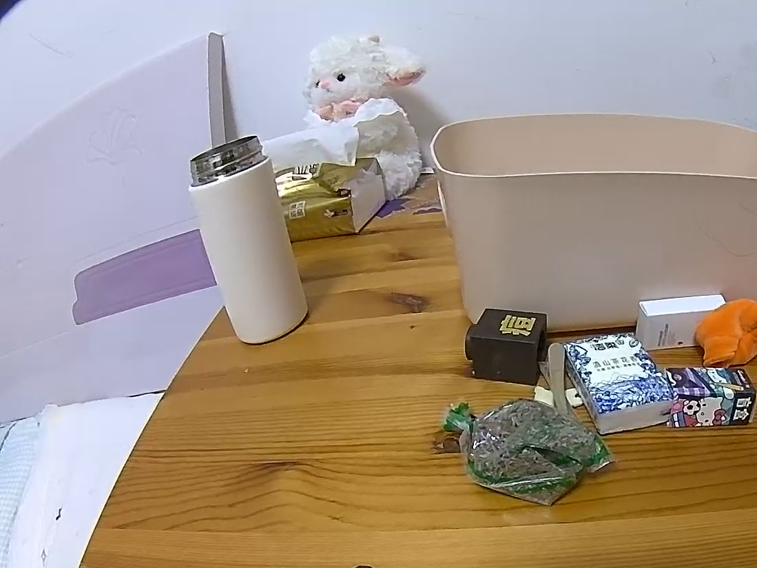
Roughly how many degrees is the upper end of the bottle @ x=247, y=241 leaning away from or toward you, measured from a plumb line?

Toward by 1 degree

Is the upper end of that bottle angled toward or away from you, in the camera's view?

Toward

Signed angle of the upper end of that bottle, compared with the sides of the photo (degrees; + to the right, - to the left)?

-15

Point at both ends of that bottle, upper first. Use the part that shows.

x=225, y=142 and x=276, y=340

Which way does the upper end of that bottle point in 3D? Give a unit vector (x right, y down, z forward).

[-0.17, -0.88, -0.45]

